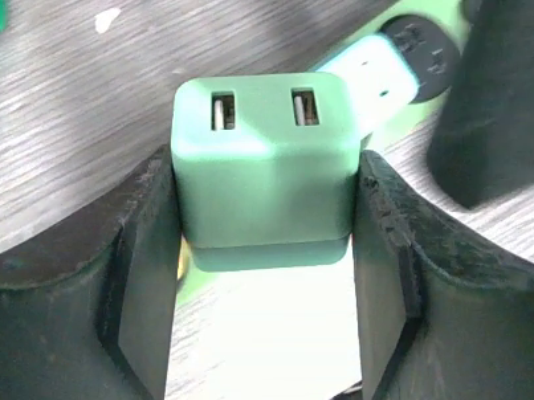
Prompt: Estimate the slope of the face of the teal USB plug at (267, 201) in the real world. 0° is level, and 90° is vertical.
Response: 40 degrees

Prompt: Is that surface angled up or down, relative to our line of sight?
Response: Down

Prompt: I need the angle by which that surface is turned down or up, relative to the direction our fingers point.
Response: 13 degrees up

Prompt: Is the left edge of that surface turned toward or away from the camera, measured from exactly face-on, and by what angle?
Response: 4 degrees toward

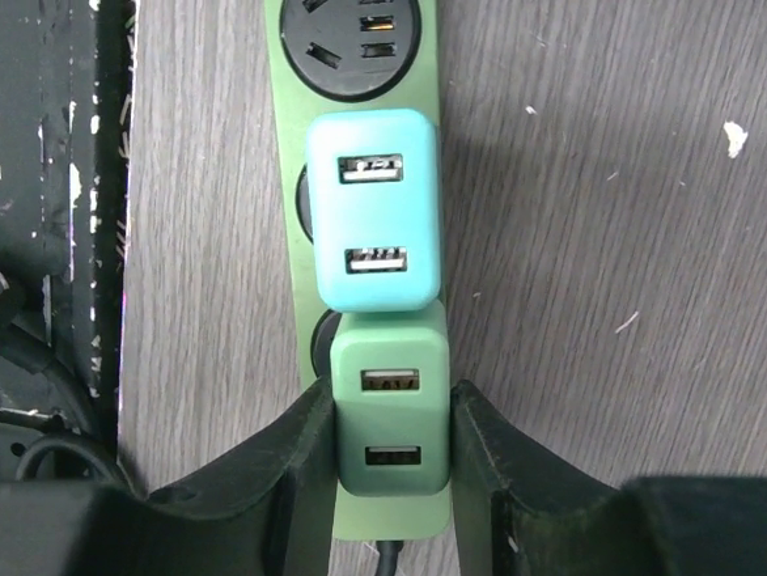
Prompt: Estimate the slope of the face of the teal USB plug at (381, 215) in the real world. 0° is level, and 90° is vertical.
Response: 3 degrees

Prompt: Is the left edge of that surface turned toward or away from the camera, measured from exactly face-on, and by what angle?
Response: 4 degrees away

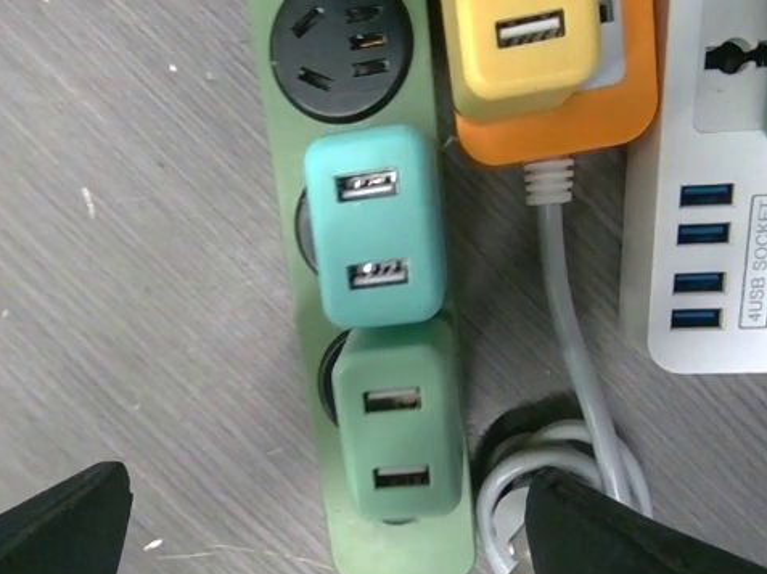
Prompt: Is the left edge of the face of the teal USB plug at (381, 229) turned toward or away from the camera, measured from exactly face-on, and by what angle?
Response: 5 degrees away

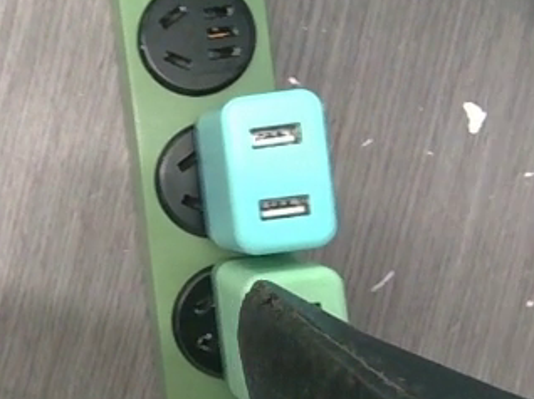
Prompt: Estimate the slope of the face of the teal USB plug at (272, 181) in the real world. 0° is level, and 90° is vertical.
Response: 4 degrees

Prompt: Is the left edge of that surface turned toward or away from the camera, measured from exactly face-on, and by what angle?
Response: 11 degrees toward

